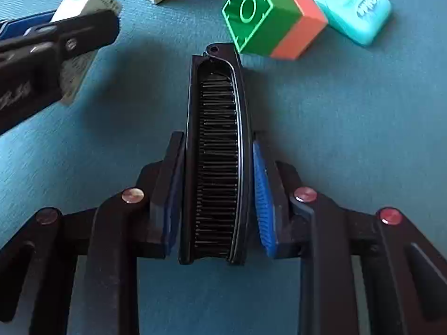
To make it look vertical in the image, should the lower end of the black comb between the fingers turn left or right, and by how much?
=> Turn it right by 1°
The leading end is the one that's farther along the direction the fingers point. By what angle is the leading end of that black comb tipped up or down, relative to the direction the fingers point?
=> Up by 41°
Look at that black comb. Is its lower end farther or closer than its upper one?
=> Closer
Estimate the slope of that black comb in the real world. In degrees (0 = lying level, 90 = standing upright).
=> 2°
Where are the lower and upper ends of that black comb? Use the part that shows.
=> column 213, row 265 and column 217, row 42
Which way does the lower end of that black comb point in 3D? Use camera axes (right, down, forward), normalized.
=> (-0.01, 0.97, -0.25)
